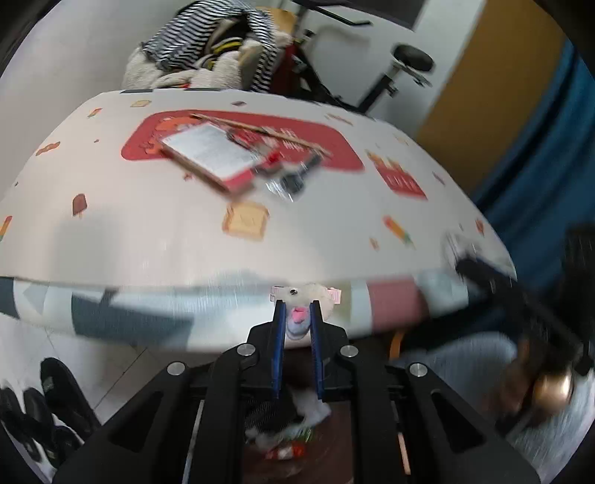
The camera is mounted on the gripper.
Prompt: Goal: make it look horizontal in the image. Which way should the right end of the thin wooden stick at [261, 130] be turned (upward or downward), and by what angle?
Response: Turn it 15 deg up.

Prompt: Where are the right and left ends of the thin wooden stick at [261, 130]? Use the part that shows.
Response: [332, 153] and [190, 114]

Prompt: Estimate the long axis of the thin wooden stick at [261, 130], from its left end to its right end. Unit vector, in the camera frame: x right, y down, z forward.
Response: [0.95, 0.31, 0.10]

